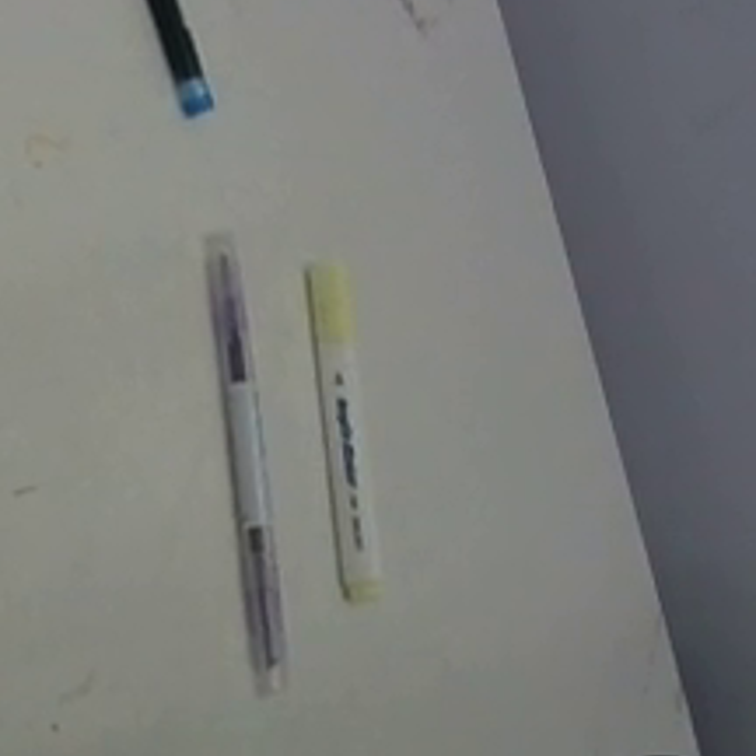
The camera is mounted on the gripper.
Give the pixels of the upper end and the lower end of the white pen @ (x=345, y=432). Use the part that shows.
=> (x=326, y=262) and (x=363, y=601)
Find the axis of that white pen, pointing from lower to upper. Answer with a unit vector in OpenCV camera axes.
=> [-0.12, -0.96, 0.23]
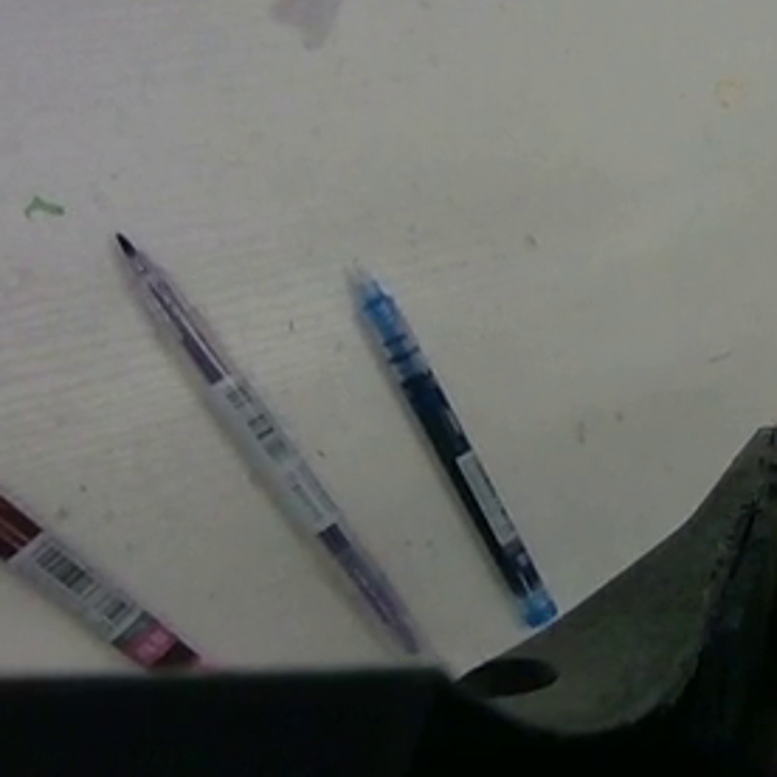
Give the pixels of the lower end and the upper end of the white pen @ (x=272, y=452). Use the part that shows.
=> (x=420, y=654) and (x=115, y=237)
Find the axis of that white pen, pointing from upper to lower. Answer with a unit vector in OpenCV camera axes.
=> [0.54, 0.84, 0.08]
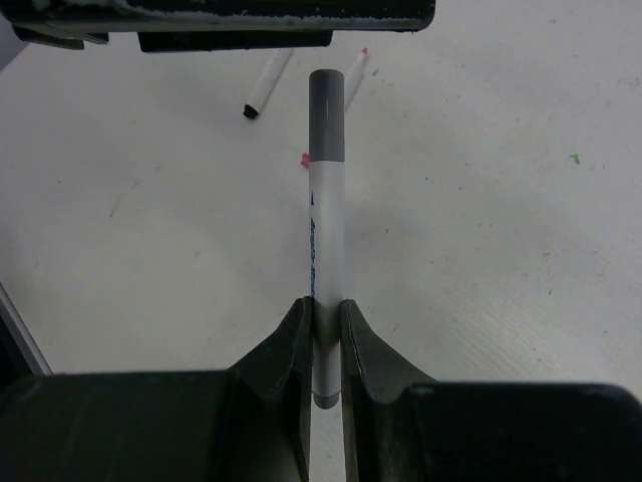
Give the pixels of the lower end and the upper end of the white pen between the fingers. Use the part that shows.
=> (x=327, y=408) and (x=327, y=69)
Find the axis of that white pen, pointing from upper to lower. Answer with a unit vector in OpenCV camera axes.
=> [0.00, 1.00, 0.07]
